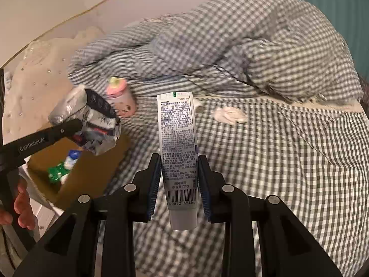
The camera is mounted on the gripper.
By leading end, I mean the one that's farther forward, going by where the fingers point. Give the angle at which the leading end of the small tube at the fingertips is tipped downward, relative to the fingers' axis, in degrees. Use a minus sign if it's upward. -73
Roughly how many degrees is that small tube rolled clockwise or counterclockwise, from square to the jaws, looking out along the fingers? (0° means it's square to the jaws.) 4 deg CCW
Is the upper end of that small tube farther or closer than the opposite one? Closer
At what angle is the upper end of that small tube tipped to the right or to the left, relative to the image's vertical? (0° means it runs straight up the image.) 4 deg left
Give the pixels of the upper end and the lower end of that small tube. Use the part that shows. x=174, y=92 and x=184, y=230
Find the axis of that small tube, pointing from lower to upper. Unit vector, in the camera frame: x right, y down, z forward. [-0.06, -0.99, -0.09]
